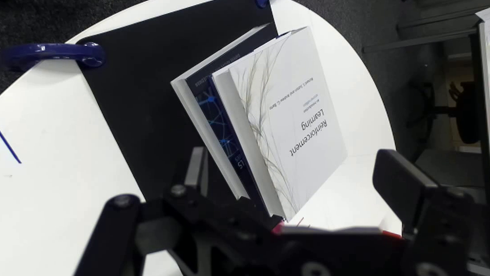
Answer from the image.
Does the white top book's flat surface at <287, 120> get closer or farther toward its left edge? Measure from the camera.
Closer.
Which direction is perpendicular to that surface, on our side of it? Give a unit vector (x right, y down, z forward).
[0.67, 0.03, -0.74]
